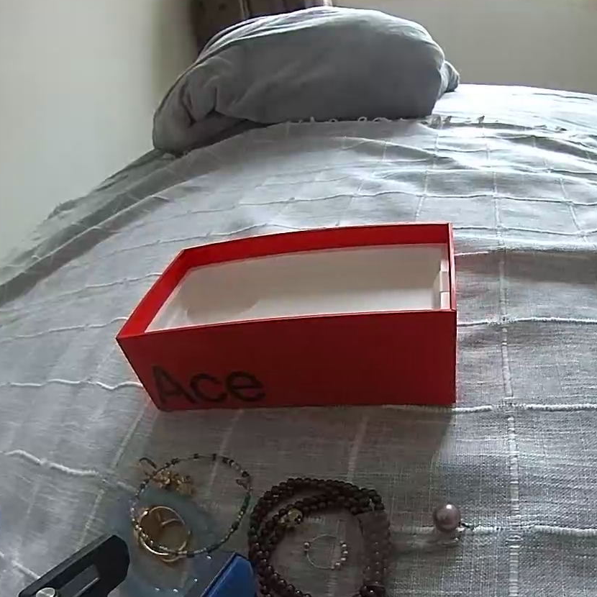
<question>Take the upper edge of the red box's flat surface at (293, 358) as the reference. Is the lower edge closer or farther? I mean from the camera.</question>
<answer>Farther.</answer>
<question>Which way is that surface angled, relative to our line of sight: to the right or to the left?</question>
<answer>Left.</answer>
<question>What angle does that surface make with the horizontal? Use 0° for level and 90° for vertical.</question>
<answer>90°.</answer>
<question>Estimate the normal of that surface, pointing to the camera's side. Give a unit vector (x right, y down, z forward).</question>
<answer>x=-0.23, y=0.56, z=-0.79</answer>
